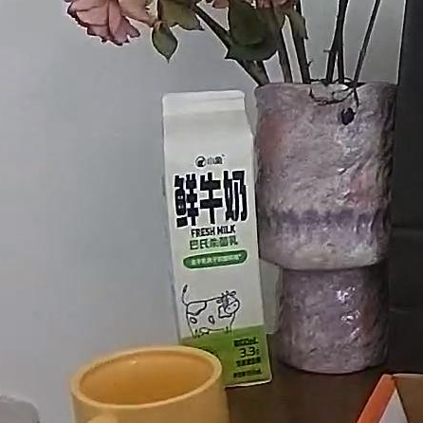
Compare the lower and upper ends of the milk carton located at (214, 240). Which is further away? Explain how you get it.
Ends: lower (232, 388); upper (207, 91)
Axis, upper to lower (right, down, forward): x=0.08, y=0.99, z=0.12
Result: lower
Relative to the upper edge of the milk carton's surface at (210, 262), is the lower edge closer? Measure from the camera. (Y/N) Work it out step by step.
Normal (right, down, forward): x=0.10, y=0.12, z=-0.99
Result: N
